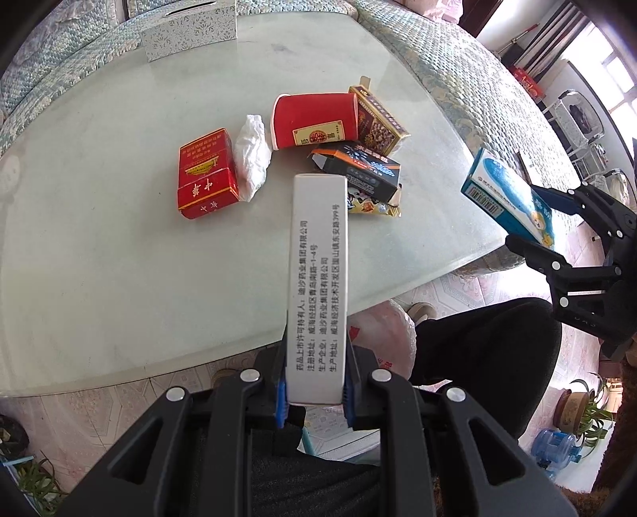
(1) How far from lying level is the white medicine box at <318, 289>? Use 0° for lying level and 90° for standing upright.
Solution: 2°
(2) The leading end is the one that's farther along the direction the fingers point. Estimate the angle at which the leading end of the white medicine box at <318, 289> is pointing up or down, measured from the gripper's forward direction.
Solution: 66° up
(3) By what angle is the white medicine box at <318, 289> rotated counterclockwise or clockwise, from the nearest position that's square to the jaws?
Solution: 2° clockwise
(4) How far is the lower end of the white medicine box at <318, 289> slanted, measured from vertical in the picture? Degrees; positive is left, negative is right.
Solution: 2
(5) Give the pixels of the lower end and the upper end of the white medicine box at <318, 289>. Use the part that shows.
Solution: <314, 405> and <321, 173>
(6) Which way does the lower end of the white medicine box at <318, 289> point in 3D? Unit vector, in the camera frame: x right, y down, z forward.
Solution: (-0.03, 0.98, -0.18)
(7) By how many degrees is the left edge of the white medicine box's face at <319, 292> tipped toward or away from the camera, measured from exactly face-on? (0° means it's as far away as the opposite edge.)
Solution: 1° away from the camera
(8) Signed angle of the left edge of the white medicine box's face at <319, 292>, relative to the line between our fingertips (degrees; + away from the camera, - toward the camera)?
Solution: 3
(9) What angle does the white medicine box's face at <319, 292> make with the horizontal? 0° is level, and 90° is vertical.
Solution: 11°
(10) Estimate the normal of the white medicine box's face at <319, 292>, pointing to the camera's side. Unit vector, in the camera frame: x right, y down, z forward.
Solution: (-0.03, -0.19, -0.98)
